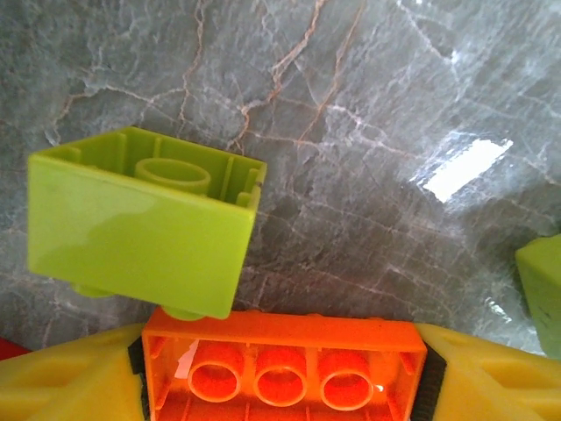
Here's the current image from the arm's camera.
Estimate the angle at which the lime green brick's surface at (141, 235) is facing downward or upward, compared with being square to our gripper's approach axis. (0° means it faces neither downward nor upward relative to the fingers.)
7° up.
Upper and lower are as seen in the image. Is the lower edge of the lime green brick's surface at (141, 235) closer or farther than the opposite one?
Farther.
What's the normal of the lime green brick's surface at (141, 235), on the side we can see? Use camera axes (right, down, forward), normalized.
(-0.03, 0.32, -0.95)
